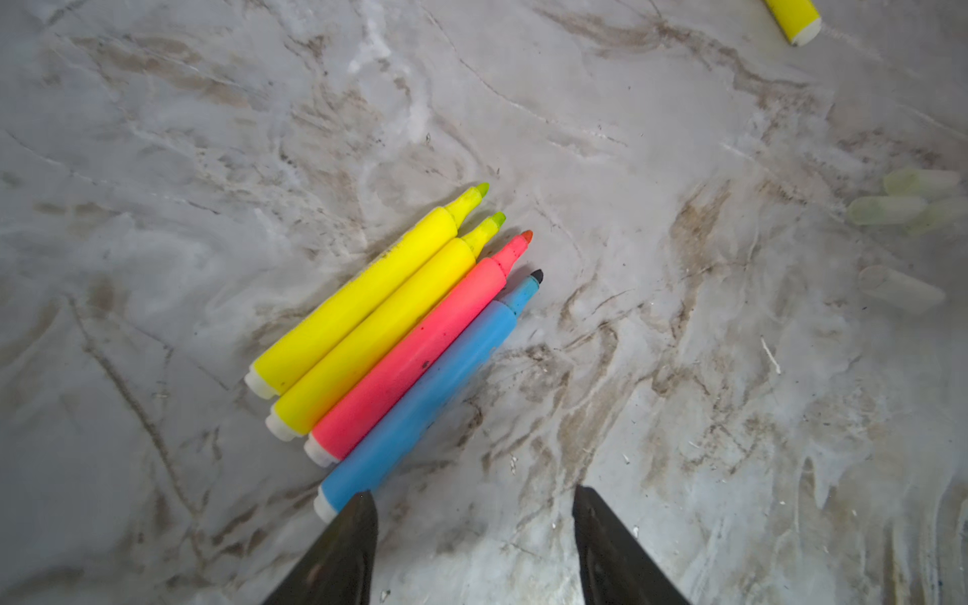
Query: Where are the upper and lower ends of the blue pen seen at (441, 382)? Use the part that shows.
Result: (540, 270) and (321, 517)
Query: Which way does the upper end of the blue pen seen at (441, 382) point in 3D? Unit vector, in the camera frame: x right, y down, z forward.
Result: x=0.67, y=-0.67, z=0.32
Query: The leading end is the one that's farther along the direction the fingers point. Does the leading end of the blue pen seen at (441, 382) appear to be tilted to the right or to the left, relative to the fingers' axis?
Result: To the right
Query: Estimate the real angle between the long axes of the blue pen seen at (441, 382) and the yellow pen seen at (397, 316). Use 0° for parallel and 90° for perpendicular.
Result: 1°
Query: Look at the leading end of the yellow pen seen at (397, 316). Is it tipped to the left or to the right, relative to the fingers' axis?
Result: To the right
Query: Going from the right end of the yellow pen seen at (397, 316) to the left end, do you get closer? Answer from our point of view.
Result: Yes
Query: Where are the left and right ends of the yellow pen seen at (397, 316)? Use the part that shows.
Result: (273, 434) and (504, 215)
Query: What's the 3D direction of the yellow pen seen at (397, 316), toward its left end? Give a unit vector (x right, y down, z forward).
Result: x=-0.68, y=0.66, z=-0.33
